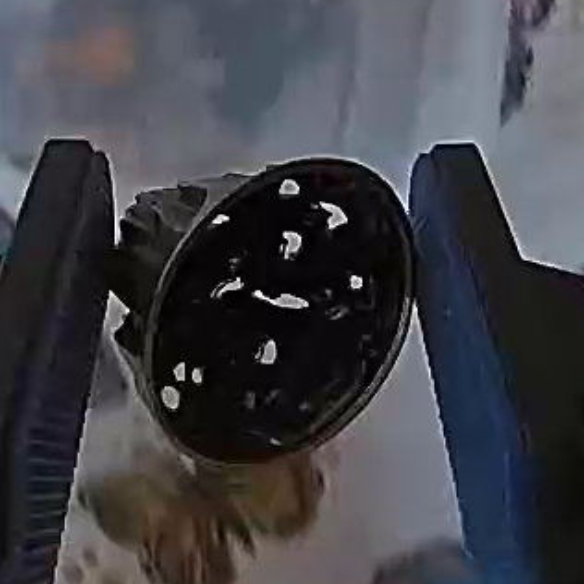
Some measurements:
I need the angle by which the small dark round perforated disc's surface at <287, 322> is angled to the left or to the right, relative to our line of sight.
right by 23°
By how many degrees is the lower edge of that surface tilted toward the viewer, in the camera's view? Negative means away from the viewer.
-21
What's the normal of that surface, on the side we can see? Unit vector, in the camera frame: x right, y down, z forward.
x=0.37, y=0.31, z=-0.87
